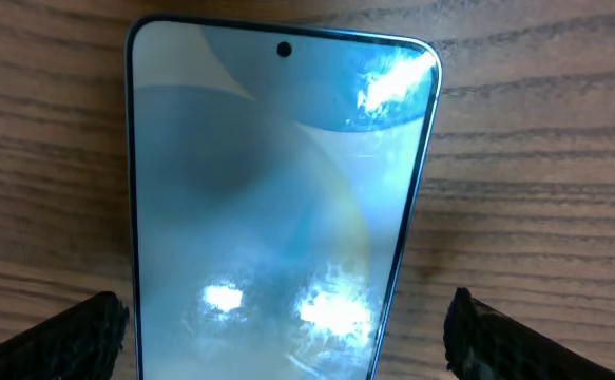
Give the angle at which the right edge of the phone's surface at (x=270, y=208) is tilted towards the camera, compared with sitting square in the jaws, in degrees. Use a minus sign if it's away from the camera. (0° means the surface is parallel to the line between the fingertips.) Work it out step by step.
Normal (right, down, forward): x=0.04, y=0.31, z=-0.95
Line between the fingertips: x=1.00, y=0.01, z=0.05
Result: 0
